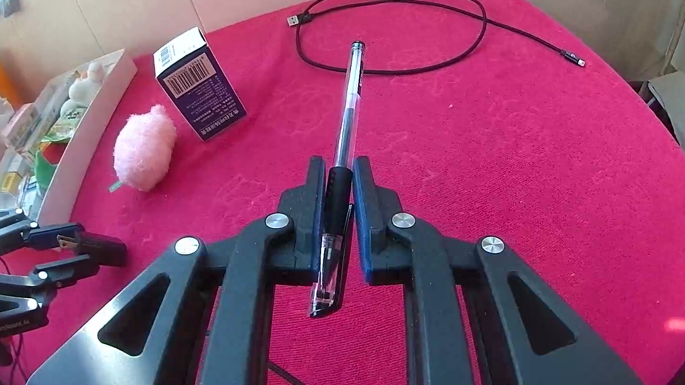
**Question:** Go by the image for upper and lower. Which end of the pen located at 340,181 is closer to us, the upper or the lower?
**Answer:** lower

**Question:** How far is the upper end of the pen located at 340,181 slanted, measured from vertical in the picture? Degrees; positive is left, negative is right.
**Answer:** -8

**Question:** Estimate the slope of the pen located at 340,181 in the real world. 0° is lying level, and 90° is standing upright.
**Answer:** 5 degrees

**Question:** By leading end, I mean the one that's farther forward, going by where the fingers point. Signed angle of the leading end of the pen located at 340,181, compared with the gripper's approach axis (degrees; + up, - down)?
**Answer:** 35

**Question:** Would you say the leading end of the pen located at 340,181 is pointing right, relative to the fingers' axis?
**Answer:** yes

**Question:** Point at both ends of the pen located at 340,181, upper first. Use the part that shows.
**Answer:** 358,41 and 321,318

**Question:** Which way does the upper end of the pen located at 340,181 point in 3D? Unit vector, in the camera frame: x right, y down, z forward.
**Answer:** x=0.12, y=-0.93, z=0.36

